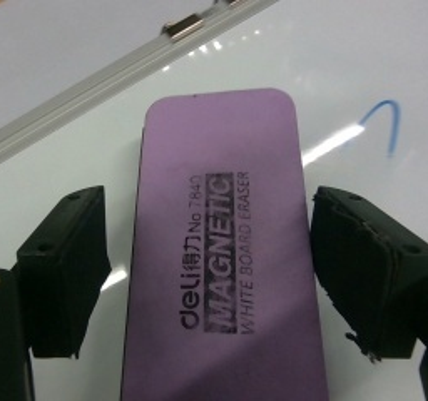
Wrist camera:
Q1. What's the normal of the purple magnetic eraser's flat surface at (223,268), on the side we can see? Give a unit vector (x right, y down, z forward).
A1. [0.02, -0.38, -0.93]

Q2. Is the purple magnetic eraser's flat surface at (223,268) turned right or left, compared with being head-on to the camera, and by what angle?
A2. right by 2°

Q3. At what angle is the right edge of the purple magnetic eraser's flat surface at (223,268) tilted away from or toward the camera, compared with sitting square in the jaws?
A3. toward by 5°

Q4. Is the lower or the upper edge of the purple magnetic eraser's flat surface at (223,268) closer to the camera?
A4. lower

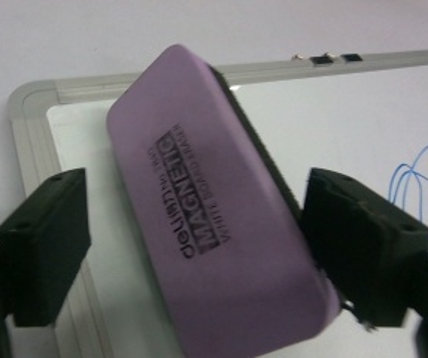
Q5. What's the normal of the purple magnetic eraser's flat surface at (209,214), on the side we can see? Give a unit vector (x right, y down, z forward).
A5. [-0.41, -0.11, -0.91]

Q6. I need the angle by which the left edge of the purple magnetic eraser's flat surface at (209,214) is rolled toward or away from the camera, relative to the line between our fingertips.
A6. away by 33°

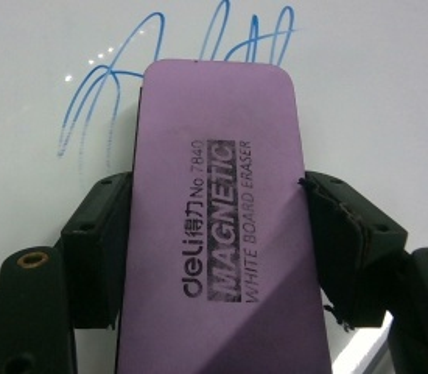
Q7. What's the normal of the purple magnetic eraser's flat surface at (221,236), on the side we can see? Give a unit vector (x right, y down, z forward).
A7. [0.11, -0.37, -0.92]

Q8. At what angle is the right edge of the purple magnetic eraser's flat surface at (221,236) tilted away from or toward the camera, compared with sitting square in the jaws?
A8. away by 2°

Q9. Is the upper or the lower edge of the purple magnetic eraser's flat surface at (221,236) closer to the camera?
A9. lower

